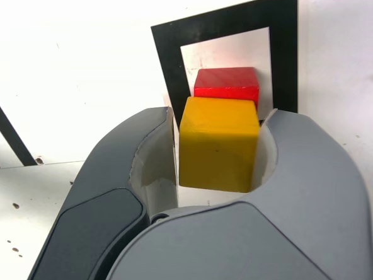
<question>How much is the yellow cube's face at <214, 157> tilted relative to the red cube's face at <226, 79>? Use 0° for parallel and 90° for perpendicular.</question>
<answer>82 degrees</answer>
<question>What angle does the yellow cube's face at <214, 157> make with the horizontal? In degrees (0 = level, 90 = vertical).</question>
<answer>8 degrees</answer>
